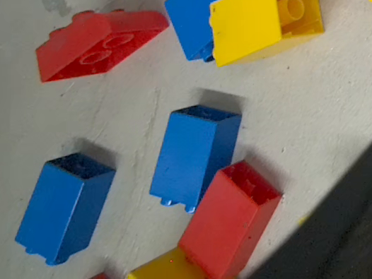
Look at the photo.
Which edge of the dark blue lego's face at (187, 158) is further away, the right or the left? left
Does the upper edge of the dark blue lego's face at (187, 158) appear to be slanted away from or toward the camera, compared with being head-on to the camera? toward
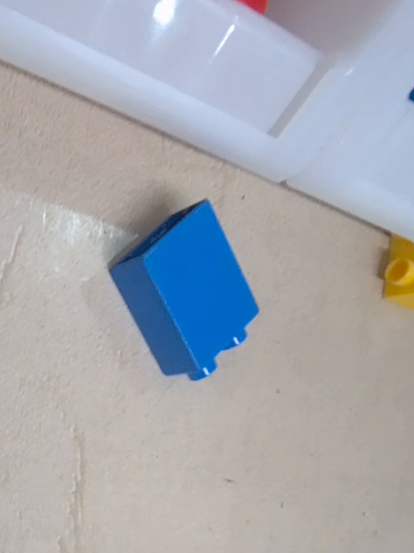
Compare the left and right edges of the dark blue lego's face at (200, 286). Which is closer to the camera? left
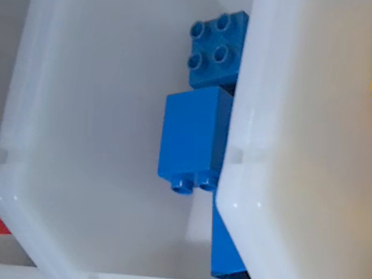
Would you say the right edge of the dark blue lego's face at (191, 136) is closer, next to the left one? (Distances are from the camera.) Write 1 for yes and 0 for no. 1
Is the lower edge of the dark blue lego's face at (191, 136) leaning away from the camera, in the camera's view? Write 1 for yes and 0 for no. 0
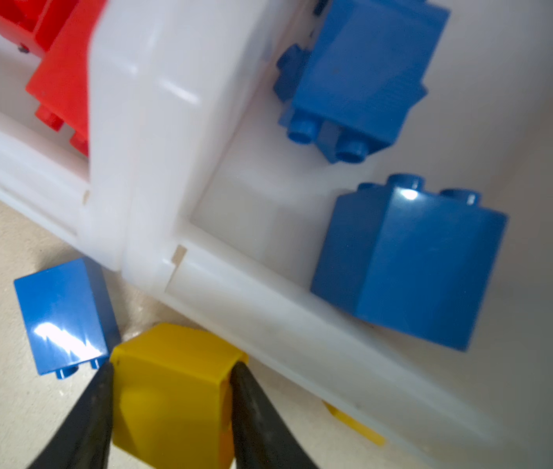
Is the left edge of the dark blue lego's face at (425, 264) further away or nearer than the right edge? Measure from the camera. nearer
